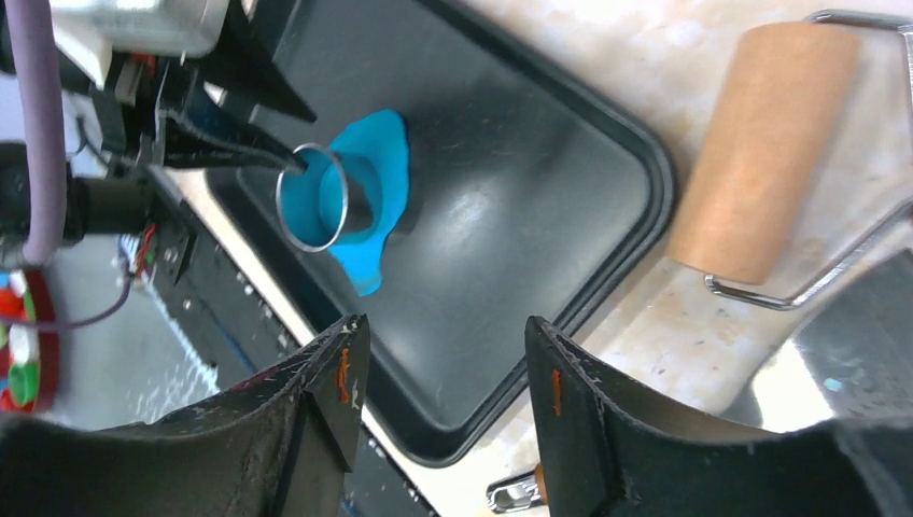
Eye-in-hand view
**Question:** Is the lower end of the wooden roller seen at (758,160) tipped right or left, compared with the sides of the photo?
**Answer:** left

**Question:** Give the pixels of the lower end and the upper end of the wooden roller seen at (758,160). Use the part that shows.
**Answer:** (712,274) and (814,23)

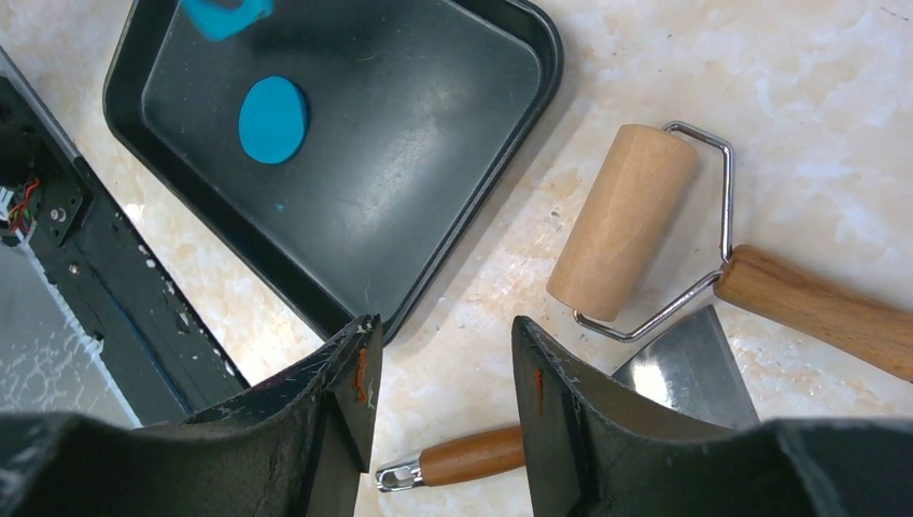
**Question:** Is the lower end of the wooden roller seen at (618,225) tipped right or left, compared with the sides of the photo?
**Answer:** left

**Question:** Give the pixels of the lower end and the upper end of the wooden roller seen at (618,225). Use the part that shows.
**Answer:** (579,312) and (660,131)

